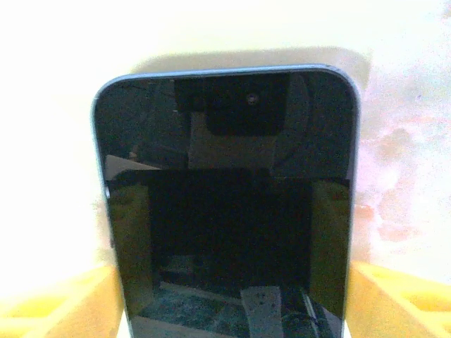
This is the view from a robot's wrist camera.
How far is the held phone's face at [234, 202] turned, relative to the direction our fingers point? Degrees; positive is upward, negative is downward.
10
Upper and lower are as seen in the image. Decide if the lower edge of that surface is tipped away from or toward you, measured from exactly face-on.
Away.
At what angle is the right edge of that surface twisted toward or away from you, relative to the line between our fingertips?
0°.
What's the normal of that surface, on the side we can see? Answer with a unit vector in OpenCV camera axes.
(-0.02, 0.26, -0.97)
